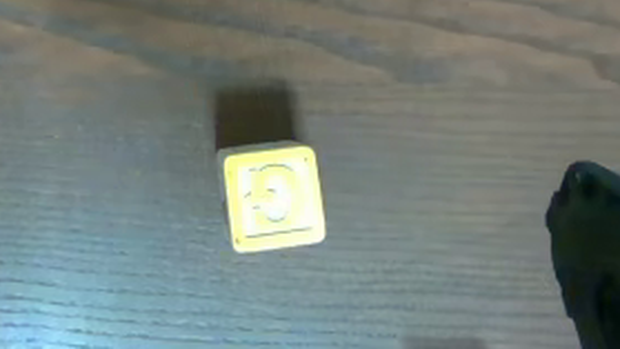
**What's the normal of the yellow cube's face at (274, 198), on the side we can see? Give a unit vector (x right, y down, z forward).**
(0.21, 0.11, -0.97)

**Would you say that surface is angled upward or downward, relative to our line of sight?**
down

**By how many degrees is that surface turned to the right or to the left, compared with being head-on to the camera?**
9 degrees right

